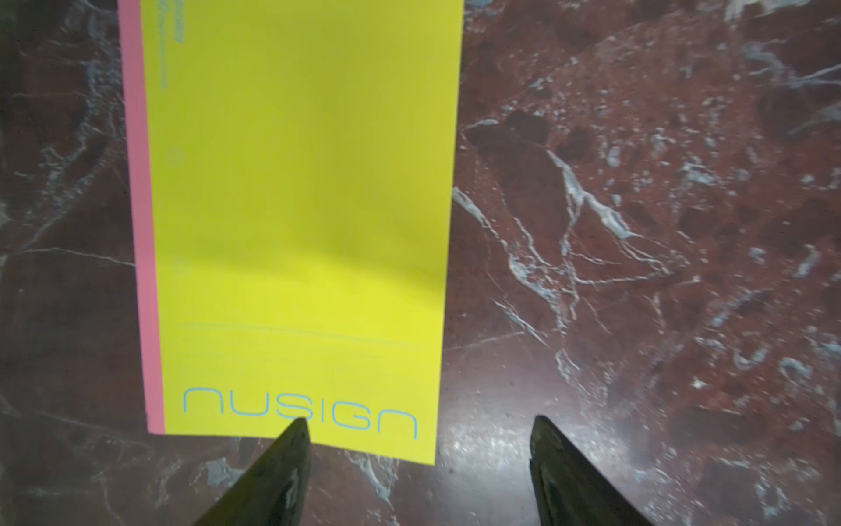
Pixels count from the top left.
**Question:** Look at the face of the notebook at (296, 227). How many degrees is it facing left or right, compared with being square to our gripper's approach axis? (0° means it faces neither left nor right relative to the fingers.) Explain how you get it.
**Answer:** Normal (right, down, forward): (-0.01, 0.13, -0.99)
Fingers: (0.00, -0.46, 0.89)
Result: 0°

